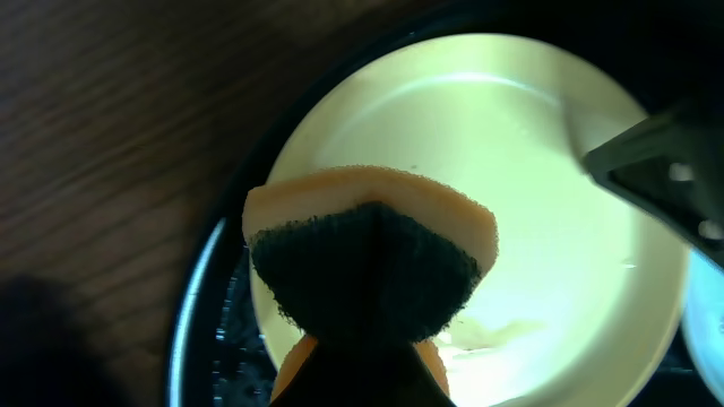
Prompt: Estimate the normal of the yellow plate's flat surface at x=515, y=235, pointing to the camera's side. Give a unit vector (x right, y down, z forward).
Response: (0.06, 0.10, -0.99)

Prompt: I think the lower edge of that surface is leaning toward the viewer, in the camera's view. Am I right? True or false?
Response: False

